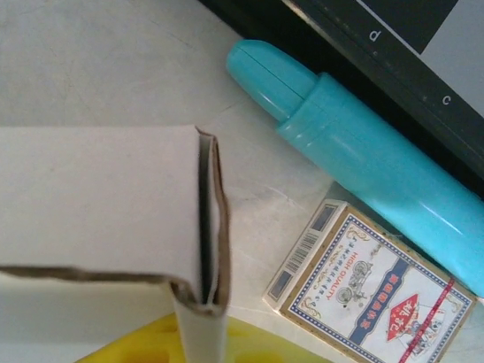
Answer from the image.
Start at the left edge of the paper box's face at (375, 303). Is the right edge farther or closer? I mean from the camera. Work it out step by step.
Normal (right, down, forward): [0.27, 0.01, -0.96]
Result: Farther.
